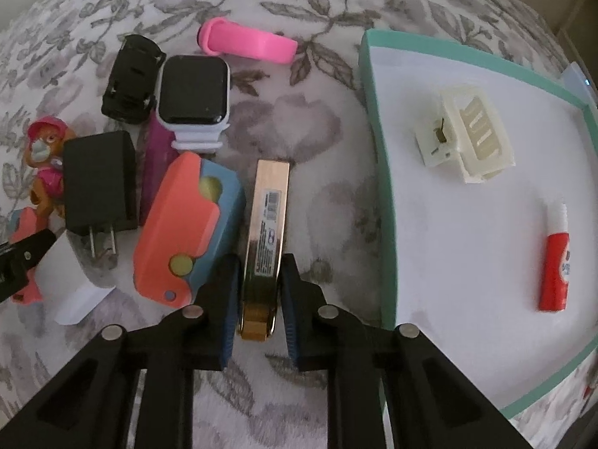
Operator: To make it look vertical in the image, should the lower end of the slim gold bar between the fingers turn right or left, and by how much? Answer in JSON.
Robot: {"turn": "right", "degrees": 7}
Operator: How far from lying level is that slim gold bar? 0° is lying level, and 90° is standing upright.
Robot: 1°
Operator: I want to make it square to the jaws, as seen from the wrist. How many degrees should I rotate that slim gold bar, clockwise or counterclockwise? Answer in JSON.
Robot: {"turn": "counterclockwise", "degrees": 8}
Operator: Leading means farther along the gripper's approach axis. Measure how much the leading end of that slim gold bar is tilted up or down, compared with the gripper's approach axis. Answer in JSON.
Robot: {"direction": "up", "degrees": 61}
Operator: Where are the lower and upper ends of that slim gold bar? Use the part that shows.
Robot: (252, 340) and (275, 160)
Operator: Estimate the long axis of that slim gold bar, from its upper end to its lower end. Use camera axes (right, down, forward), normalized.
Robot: (-0.10, 0.98, -0.14)
